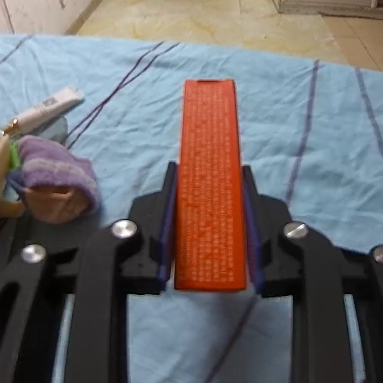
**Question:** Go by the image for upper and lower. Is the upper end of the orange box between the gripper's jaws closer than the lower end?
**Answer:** no

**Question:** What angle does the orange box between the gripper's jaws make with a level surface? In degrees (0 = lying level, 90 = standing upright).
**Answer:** 11 degrees

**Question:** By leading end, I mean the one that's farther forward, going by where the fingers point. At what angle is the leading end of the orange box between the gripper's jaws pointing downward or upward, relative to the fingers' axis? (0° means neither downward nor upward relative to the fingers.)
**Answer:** 38 degrees up

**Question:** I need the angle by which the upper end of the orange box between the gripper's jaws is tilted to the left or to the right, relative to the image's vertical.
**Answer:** 2 degrees left

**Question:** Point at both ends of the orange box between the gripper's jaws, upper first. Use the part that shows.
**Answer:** column 207, row 79 and column 213, row 291

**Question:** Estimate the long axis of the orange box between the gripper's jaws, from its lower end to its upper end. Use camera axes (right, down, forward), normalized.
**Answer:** (0.01, -0.94, 0.34)

